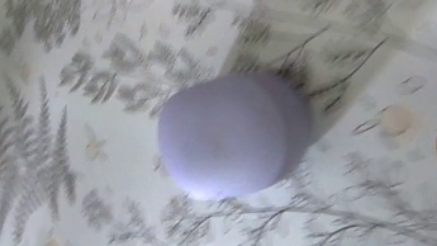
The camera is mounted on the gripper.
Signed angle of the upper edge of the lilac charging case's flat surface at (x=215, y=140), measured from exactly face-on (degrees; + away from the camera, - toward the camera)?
-6
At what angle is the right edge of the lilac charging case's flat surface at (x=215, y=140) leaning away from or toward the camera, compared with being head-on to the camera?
37 degrees toward the camera
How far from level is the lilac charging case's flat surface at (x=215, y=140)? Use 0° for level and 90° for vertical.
8 degrees
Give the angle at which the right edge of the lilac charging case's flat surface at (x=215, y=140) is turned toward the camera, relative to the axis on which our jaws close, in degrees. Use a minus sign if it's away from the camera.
37
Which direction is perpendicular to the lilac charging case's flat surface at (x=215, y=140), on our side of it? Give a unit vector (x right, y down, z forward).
x=-0.59, y=0.06, z=-0.80
